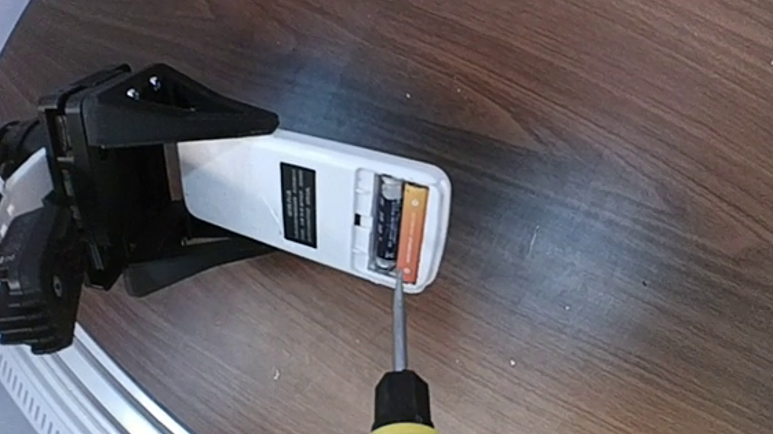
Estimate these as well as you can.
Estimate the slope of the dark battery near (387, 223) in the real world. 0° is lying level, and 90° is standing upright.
39°
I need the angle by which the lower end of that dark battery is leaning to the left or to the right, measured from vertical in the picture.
4° to the left
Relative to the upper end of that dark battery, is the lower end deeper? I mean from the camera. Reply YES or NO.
YES
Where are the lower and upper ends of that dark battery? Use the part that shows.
(384, 270) and (390, 175)
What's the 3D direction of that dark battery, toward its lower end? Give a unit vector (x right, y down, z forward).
x=-0.06, y=0.85, z=0.52
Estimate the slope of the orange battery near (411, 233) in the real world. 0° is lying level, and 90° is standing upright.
37°
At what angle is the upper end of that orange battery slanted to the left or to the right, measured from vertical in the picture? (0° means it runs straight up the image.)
6° to the right
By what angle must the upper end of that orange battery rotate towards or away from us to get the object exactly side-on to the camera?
Turn it 32° away from us
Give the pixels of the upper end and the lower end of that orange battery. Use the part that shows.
(416, 184) and (406, 282)
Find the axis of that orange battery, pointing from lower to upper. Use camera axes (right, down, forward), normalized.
x=0.06, y=-0.87, z=-0.49
